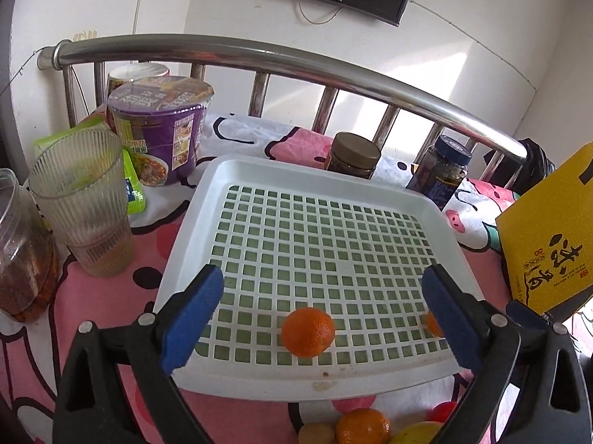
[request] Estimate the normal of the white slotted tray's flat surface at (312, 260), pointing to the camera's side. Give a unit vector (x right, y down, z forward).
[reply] (0.23, -0.68, -0.70)
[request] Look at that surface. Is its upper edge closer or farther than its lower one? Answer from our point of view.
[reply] Farther
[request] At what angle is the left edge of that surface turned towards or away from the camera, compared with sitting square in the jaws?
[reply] 16° towards the camera
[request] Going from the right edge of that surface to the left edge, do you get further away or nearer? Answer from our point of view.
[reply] Nearer
